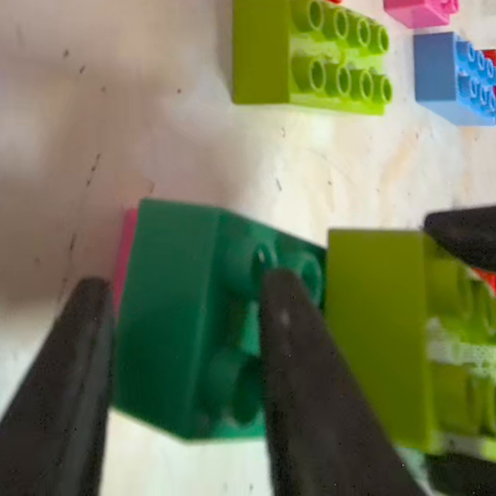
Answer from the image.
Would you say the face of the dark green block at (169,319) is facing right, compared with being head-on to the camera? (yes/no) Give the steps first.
Normal (right, down, forward): x=-0.47, y=-0.12, z=-0.87
Result: No.
